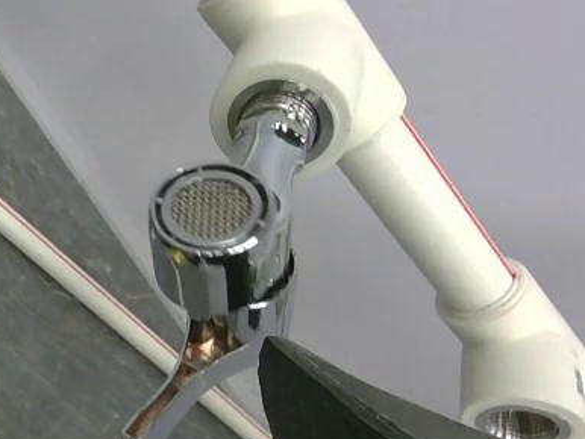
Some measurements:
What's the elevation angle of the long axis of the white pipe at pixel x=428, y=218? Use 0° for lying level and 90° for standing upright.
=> 1°.
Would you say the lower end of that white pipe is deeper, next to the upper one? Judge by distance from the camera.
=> Yes.
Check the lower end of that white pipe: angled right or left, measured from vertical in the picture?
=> Right.
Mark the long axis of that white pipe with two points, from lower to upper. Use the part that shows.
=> x=490, y=304 and x=370, y=137
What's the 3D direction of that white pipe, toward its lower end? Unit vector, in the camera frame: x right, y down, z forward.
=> x=0.54, y=0.66, z=0.52
